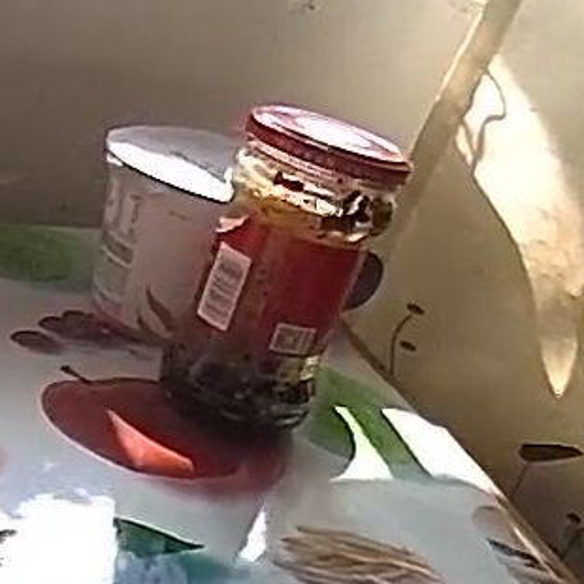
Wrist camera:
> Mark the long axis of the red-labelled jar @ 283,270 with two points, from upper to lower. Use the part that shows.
340,120 and 228,422
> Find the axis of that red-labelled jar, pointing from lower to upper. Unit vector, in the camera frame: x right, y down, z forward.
x=0.32, y=-0.89, z=-0.32
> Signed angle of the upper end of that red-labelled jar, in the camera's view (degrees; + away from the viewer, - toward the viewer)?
-18
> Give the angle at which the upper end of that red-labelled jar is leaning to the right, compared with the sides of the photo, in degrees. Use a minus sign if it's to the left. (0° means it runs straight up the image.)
20
